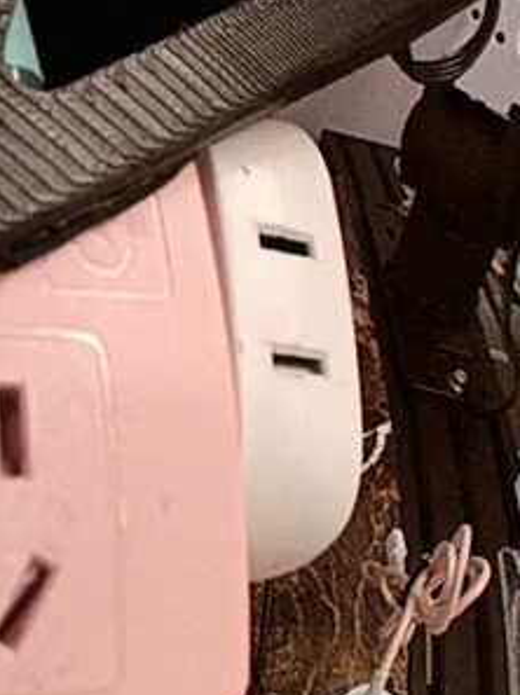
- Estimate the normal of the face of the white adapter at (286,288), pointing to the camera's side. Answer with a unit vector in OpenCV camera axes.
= (0.56, -0.24, -0.79)
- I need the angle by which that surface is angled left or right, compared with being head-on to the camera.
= Right by 38°.
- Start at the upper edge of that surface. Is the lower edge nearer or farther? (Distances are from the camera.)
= Nearer.
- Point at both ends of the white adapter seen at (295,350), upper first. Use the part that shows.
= (260,122) and (302,579)
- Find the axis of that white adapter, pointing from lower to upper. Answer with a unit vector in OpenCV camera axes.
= (-0.08, -0.98, 0.16)
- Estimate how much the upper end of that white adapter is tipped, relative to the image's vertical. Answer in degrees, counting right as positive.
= -5
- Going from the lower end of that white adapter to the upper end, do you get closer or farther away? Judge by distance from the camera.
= Farther away.
